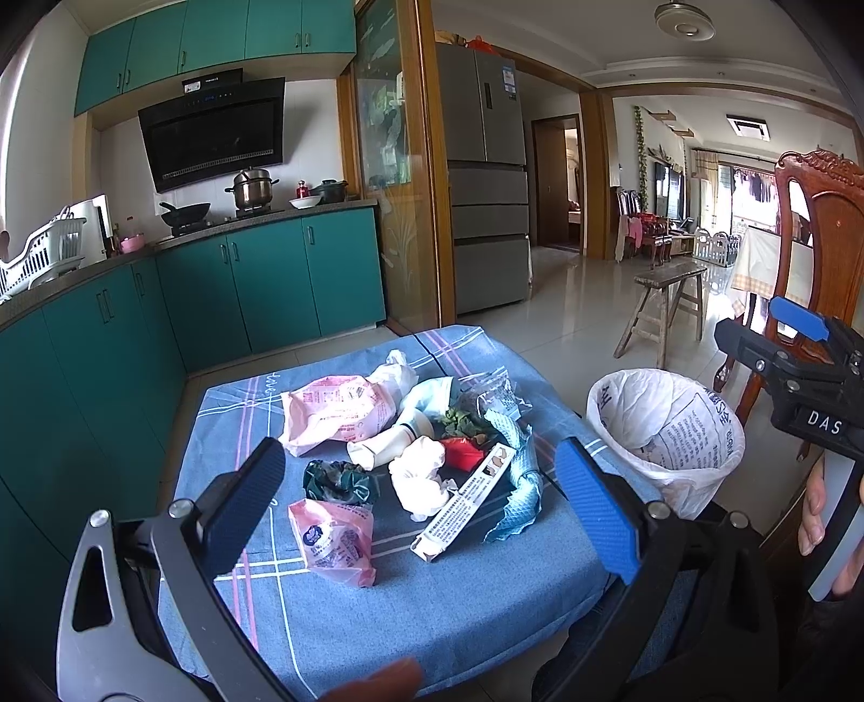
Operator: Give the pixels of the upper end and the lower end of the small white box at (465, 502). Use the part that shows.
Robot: (509, 446) and (418, 556)
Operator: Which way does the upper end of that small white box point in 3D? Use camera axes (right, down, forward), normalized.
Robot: x=0.59, y=-0.41, z=0.69
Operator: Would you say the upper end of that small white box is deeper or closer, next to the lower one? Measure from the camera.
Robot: Deeper
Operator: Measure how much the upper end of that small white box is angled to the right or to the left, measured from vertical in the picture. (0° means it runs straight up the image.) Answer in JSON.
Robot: {"direction": "right", "degrees": 40}
